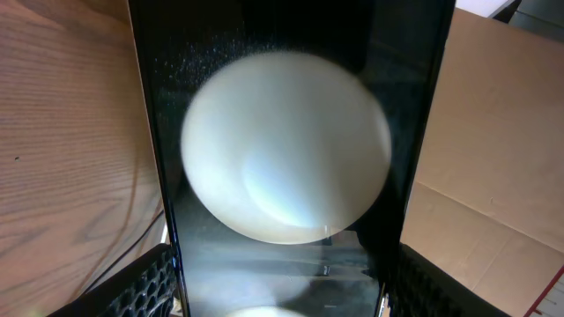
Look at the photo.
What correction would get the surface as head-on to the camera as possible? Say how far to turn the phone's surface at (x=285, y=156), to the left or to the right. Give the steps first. Normal (right, down, forward): (-0.03, 0.40, -0.92)
Result: Turn it 1 degree right.
